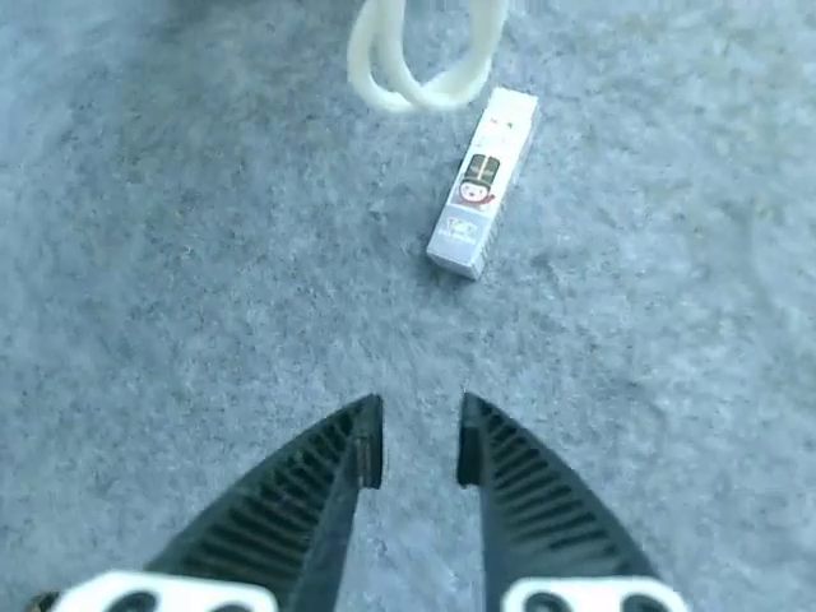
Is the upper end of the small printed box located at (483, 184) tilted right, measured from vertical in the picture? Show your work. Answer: Ends: upper (517, 90); lower (451, 271)
Result: Yes.
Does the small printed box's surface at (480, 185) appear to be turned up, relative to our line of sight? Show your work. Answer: Normal (right, down, forward): x=-0.25, y=-0.20, z=-0.95
Result: Yes.
